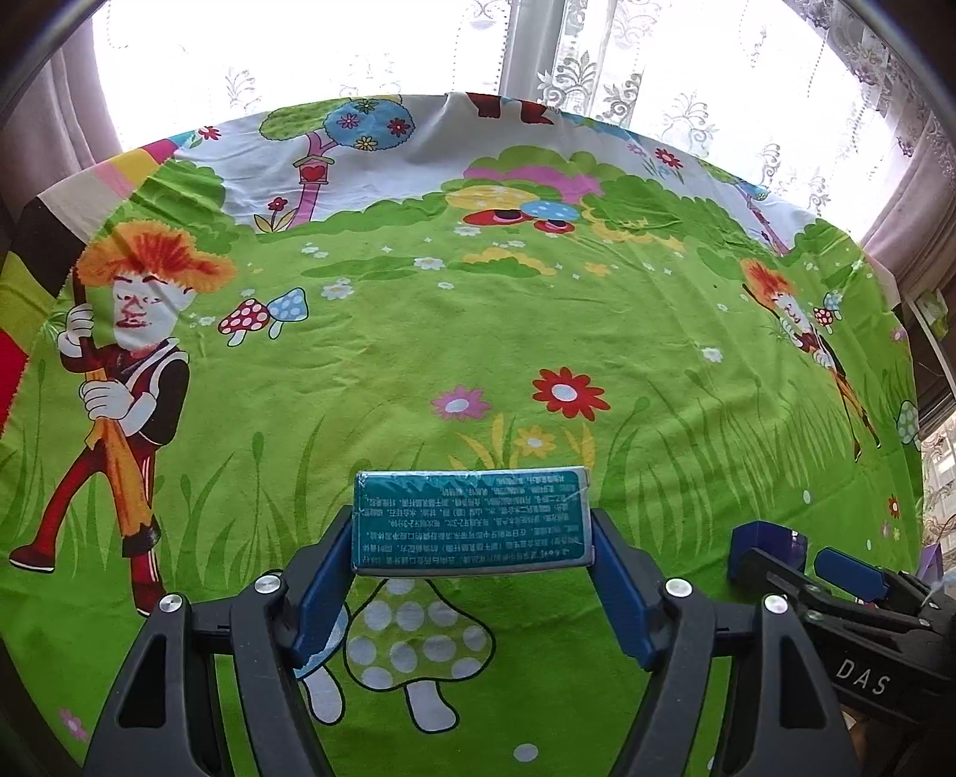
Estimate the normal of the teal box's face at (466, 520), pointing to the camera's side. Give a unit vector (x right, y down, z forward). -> [0.12, -0.37, -0.92]
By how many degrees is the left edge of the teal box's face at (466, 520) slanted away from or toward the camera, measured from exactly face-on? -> toward by 5°
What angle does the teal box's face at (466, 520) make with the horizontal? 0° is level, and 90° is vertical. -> 12°
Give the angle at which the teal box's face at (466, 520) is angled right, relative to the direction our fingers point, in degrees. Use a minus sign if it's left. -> 6
